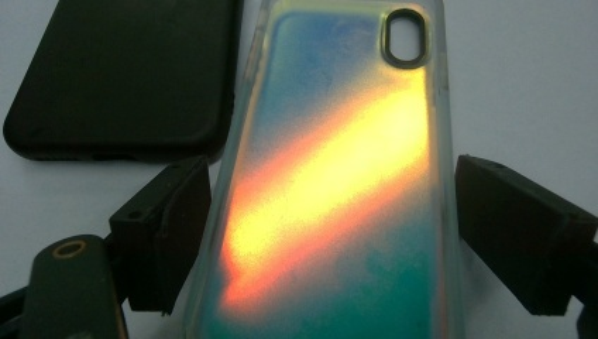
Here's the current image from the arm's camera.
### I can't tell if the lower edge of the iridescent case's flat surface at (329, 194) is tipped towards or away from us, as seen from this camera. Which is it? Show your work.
Normal (right, down, forward): (-0.05, -0.41, -0.91)
Result: towards

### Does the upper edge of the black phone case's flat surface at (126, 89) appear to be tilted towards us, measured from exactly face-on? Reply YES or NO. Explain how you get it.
Normal (right, down, forward): (-0.01, -0.36, -0.93)
Result: NO

